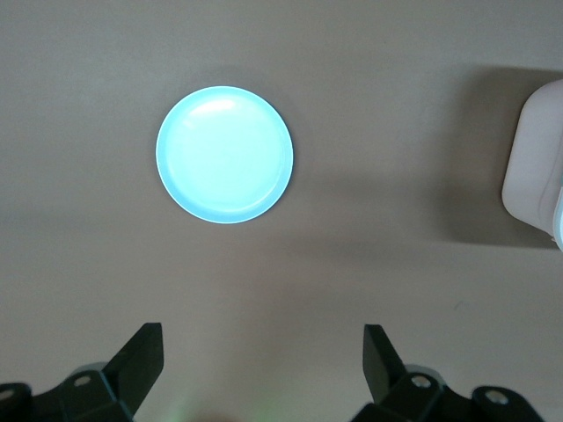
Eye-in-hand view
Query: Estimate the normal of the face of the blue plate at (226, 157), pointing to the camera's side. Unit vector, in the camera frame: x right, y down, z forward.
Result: x=0.02, y=0.25, z=-0.97
